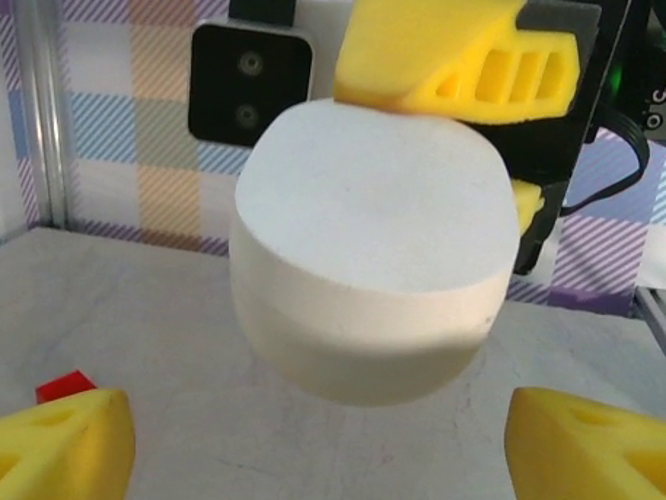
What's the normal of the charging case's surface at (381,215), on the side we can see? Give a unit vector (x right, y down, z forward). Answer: x=0.15, y=-0.72, z=-0.68
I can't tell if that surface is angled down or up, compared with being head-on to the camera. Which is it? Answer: Up
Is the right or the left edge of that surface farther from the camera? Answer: Right
